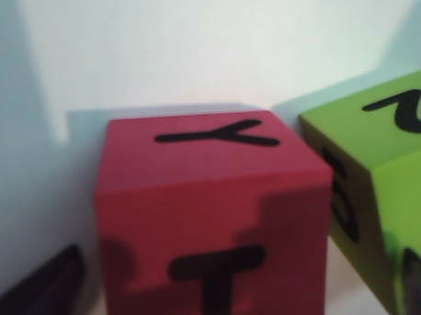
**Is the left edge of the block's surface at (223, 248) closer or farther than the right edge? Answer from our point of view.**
Closer

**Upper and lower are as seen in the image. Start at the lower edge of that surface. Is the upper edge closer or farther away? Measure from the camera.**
Closer

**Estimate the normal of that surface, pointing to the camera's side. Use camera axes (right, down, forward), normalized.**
(0.14, 0.34, -0.93)

